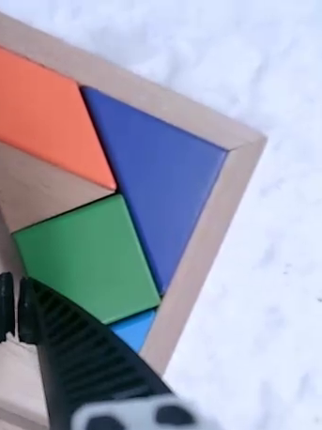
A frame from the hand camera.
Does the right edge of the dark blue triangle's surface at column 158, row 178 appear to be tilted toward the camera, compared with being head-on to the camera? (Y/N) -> N
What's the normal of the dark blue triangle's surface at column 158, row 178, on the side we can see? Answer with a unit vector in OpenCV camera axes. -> x=0.36, y=0.01, z=-0.93
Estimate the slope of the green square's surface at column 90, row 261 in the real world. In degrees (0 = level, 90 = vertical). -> 2°
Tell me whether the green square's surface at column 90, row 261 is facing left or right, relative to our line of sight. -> right
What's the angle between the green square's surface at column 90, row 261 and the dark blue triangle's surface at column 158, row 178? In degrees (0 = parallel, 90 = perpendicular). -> 3°
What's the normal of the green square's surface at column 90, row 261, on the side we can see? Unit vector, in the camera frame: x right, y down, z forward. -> x=0.31, y=0.03, z=-0.95
